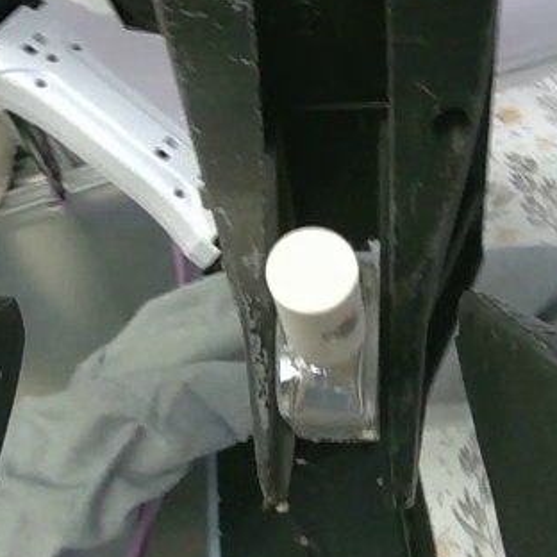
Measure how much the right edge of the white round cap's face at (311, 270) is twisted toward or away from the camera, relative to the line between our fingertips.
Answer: toward the camera by 11 deg
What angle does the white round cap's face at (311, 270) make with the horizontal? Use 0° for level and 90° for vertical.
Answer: 17 deg
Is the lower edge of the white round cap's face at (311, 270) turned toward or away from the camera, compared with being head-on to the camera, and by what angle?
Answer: toward the camera by 23 deg
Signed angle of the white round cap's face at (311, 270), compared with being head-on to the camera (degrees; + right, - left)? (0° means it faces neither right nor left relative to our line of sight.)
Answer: -8
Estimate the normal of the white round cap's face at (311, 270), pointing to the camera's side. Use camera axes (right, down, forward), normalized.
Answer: (-0.16, -0.39, -0.91)
